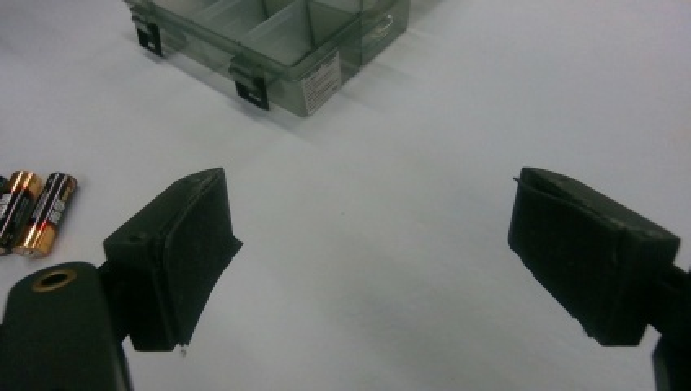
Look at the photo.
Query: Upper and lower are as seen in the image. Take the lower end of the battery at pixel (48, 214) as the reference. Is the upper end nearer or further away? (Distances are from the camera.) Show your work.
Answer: Ends: upper (65, 173); lower (29, 257)
Axis, lower to upper (right, down, forward): (-0.09, -0.83, 0.55)
Result: further away
